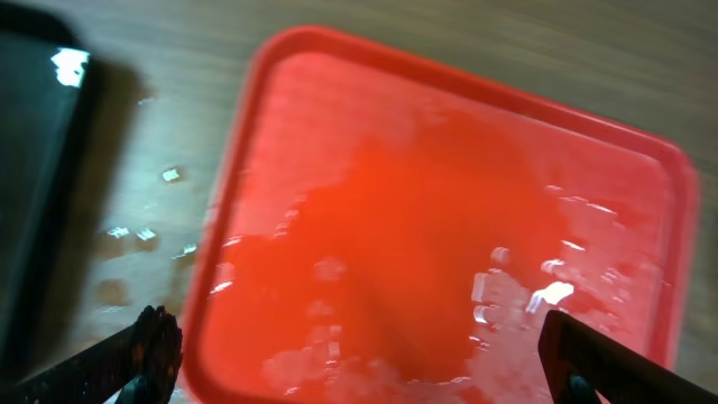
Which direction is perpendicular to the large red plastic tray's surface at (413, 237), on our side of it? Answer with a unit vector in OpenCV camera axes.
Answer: [0.16, -0.05, -0.99]
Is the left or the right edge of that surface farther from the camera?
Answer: the right edge
